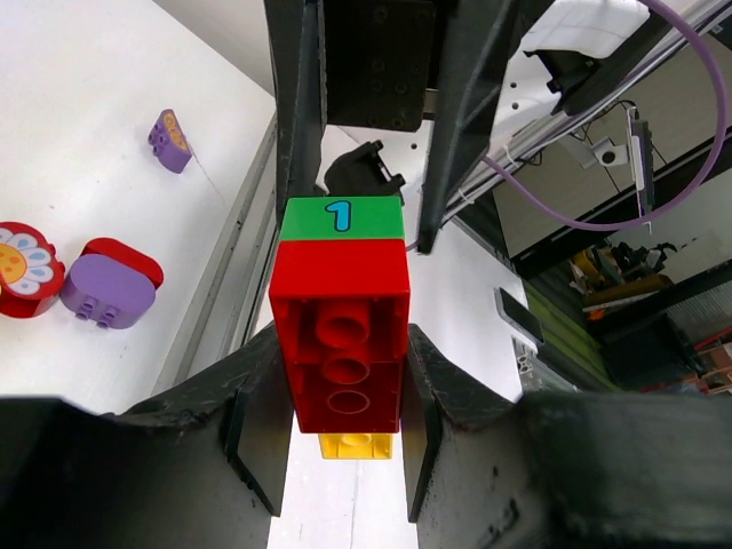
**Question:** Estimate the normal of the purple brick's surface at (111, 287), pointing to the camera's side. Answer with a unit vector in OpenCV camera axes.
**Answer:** (0.66, -0.49, -0.57)

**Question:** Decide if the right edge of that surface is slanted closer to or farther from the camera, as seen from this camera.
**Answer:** farther

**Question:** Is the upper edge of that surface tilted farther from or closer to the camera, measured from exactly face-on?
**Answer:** farther

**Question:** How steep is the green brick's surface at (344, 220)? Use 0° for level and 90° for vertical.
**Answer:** 43 degrees

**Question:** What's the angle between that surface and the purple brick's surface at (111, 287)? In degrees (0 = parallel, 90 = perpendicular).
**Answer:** 43 degrees

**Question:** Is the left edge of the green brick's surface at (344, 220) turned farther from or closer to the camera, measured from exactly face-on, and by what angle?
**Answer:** 5 degrees farther

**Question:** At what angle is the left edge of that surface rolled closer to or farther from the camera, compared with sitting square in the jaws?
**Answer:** 1 degree farther

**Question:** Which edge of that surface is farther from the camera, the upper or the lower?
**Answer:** upper

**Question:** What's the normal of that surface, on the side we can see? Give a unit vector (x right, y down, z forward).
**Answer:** (-0.02, -0.69, -0.72)

